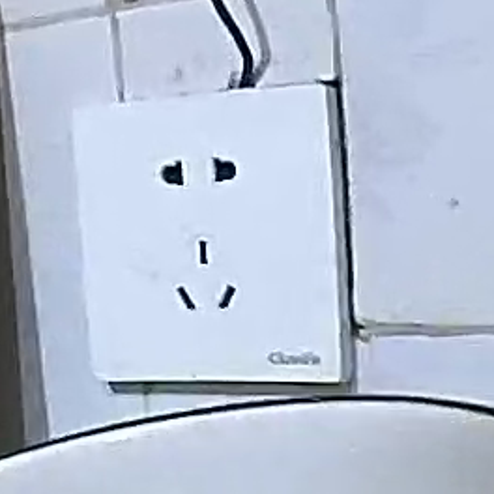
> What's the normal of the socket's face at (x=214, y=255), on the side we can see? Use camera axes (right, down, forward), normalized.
(-0.47, 0.00, -0.89)
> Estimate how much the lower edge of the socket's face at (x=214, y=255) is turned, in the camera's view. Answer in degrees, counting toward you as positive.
0
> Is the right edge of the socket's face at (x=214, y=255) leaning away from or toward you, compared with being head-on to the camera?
toward
